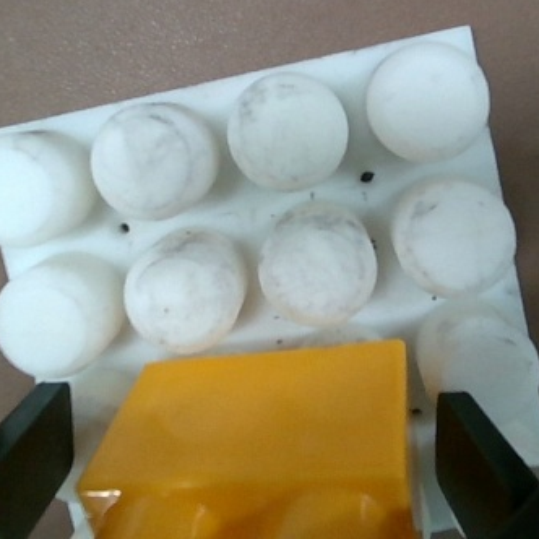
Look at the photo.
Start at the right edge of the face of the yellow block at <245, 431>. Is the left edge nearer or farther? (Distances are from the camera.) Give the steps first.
Normal (right, down, forward): x=-0.17, y=-0.87, z=-0.46
Result: farther
